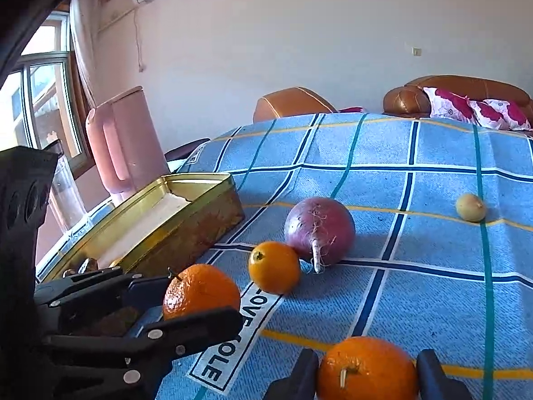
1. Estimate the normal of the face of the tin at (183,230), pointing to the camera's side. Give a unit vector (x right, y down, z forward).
x=0.73, y=0.09, z=-0.68
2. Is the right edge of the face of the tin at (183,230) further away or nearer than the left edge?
further away
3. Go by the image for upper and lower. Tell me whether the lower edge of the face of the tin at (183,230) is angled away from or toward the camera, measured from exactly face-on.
away
